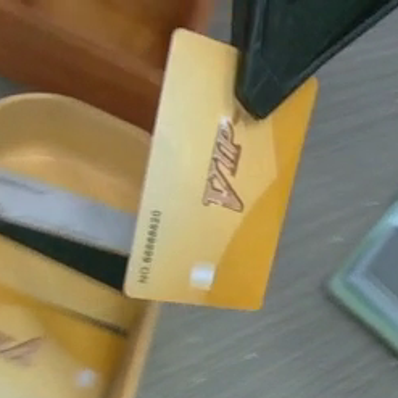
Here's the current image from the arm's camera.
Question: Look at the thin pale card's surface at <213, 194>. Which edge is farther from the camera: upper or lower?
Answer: the lower edge

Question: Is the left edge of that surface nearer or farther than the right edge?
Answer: nearer

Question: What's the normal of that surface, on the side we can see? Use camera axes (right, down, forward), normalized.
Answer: [0.39, 0.19, -0.90]

